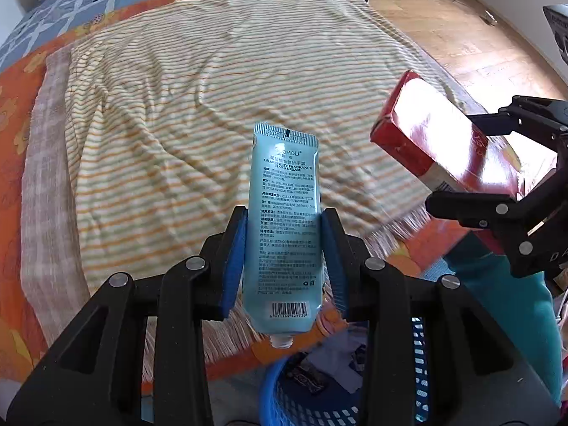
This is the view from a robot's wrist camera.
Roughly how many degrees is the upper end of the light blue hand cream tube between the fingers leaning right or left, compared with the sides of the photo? 1 degree right.
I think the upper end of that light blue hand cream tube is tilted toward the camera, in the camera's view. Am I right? Nope.
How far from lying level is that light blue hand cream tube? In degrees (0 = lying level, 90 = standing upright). 4 degrees.
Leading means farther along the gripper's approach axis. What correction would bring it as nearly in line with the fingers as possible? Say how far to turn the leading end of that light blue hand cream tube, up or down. Turn it 45 degrees down.
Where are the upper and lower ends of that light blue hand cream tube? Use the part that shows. (285, 123) and (282, 348)
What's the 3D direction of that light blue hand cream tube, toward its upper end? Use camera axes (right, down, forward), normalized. [0.01, -0.96, 0.27]
